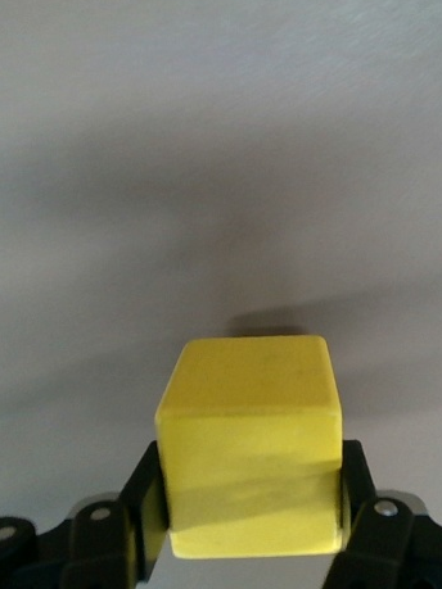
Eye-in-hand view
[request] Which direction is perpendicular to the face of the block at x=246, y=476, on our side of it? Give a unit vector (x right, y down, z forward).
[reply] x=-0.11, y=0.28, z=-0.95
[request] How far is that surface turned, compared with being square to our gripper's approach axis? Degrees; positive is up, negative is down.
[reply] -8
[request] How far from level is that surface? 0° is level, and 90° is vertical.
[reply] 7°
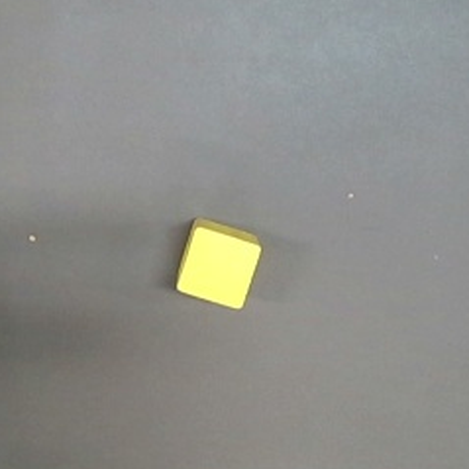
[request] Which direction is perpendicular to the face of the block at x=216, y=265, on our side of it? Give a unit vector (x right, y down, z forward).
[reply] x=0.04, y=0.16, z=-0.99
